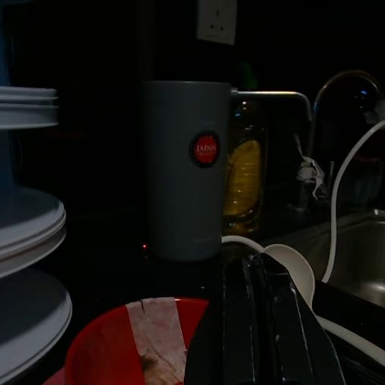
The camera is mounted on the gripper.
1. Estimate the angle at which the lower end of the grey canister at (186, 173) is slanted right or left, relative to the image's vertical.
3° right
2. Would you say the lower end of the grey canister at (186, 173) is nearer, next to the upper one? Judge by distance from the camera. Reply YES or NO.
NO
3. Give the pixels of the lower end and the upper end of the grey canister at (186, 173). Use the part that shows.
(191, 261) and (181, 81)
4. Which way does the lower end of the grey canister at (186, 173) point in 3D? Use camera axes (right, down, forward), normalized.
x=0.04, y=0.95, z=0.30
